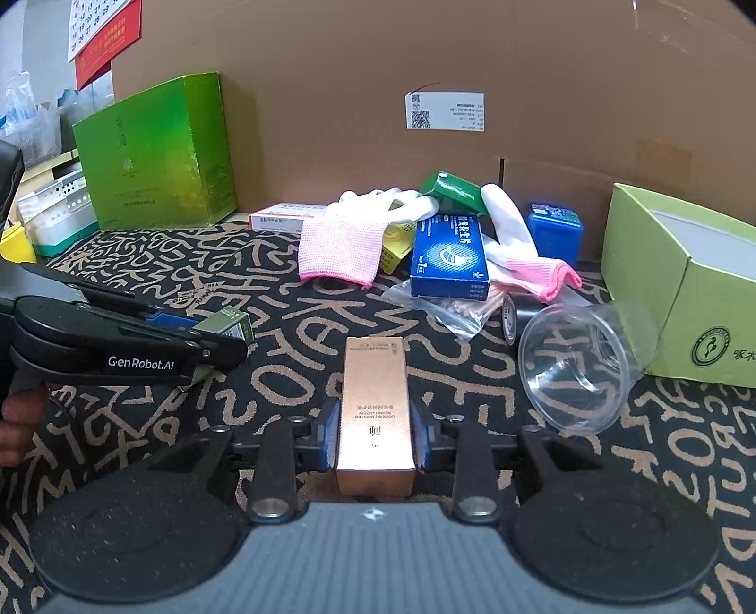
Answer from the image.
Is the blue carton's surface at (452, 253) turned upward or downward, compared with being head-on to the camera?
Upward
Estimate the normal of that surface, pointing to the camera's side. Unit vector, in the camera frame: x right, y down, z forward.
x=-0.04, y=-0.76, z=-0.64
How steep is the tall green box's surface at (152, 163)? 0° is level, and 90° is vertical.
87 degrees
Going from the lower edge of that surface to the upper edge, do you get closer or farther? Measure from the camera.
Closer
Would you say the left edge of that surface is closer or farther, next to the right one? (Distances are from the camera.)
Farther
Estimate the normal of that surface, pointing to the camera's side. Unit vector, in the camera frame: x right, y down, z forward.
x=-0.20, y=0.60, z=-0.78
